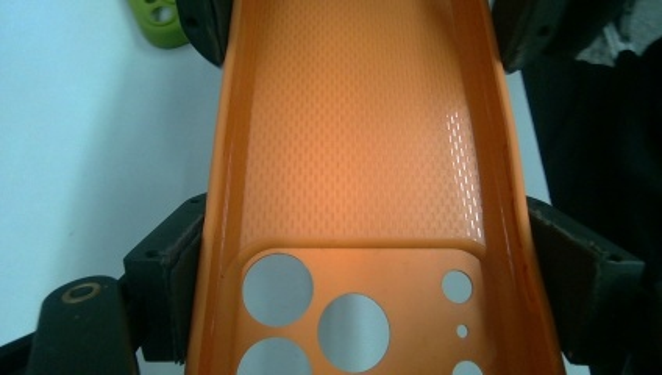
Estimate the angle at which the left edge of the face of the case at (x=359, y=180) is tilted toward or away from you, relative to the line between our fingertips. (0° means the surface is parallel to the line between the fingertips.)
Toward by 3°
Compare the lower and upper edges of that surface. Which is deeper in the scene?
Upper
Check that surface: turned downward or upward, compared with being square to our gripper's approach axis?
Up
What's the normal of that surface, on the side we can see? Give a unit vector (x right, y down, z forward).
(0.04, -0.33, -0.94)
